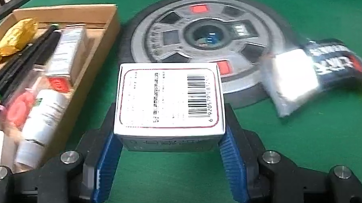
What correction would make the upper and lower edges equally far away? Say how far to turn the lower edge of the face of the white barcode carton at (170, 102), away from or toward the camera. Turn it away from the camera by 24 degrees.
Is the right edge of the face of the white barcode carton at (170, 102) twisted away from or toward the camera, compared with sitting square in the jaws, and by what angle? Toward by 3 degrees.
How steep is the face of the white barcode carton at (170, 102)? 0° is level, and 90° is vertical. 14 degrees.
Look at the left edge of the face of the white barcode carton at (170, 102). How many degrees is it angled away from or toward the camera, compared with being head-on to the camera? Away by 3 degrees.
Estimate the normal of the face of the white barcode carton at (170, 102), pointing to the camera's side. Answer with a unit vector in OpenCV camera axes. (-0.02, -0.41, -0.91)
